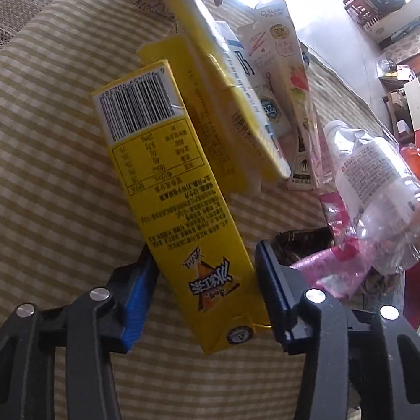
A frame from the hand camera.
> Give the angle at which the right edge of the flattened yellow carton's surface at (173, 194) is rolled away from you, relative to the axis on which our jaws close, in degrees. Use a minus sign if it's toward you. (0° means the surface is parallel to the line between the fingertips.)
3
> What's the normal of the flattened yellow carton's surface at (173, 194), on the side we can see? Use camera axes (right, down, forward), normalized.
x=0.08, y=0.11, z=-0.99
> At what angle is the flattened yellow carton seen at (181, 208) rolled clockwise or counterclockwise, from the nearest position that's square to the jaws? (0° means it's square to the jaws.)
CCW by 22 deg
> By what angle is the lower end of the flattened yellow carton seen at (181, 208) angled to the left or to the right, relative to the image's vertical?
right by 22 deg
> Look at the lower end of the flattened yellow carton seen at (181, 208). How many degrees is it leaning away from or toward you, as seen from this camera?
away by 7 deg
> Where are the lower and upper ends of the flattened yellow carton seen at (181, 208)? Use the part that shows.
(240, 344) and (129, 70)
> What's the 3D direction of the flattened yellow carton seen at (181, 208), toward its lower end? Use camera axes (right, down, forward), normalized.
x=0.37, y=0.92, z=0.13
